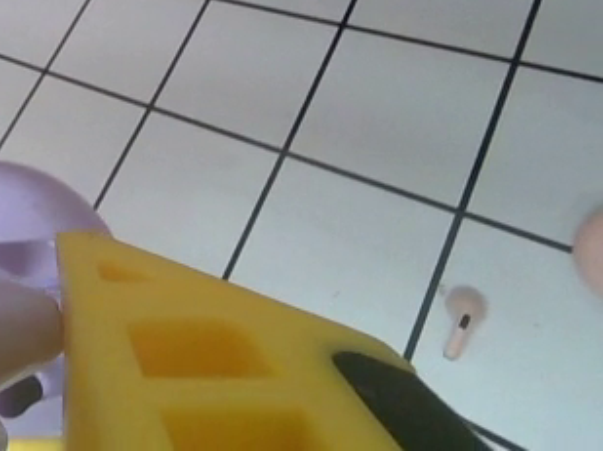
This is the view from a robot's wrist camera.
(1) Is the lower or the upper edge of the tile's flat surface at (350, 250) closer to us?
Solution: the lower edge
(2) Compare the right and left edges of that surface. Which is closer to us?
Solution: the right edge
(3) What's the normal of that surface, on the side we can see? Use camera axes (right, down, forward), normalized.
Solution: (-0.18, -0.36, -0.91)
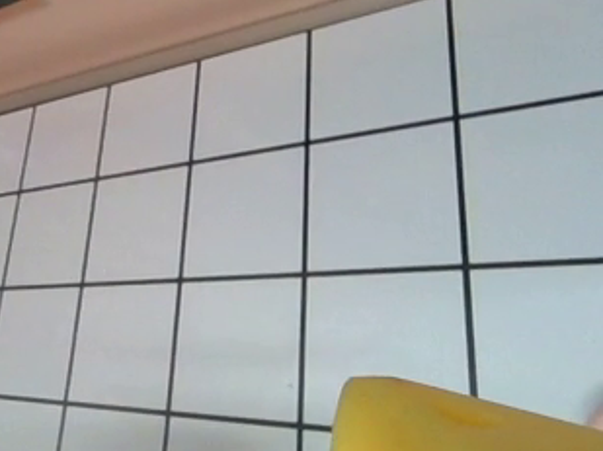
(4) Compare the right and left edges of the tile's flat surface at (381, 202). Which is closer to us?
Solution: the right edge
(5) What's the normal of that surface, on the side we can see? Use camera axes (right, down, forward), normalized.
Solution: (-0.43, -0.32, -0.84)
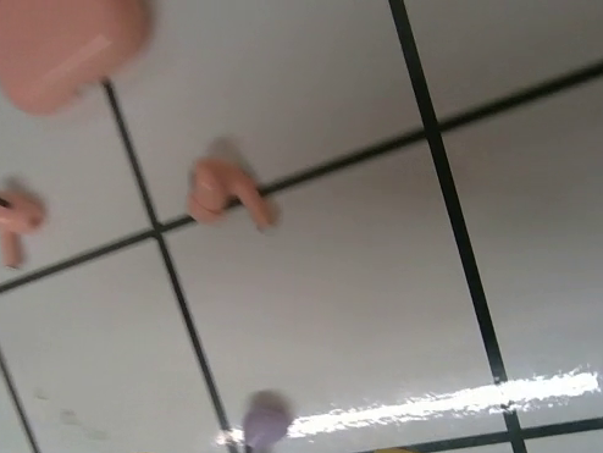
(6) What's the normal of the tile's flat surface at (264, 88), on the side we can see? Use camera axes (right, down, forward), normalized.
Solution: (-0.22, 0.07, -0.97)
